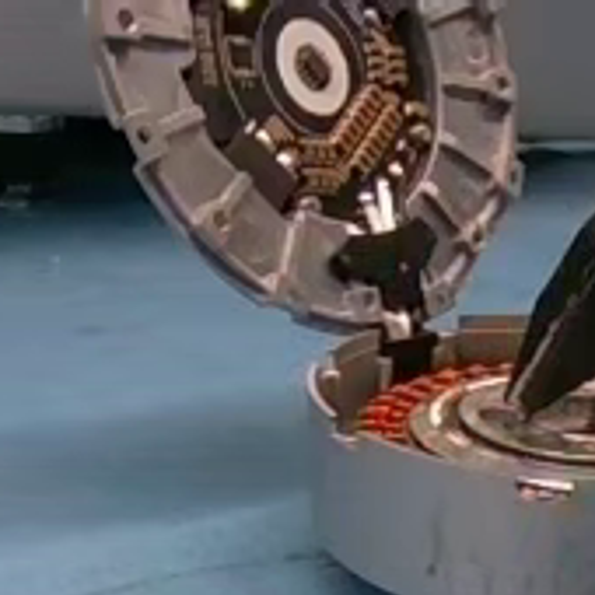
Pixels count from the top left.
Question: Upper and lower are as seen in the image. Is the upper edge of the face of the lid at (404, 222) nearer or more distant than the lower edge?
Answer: More distant

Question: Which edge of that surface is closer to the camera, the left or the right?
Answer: Left

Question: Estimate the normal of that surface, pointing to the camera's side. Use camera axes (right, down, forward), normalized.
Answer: [0.31, -0.38, -0.87]

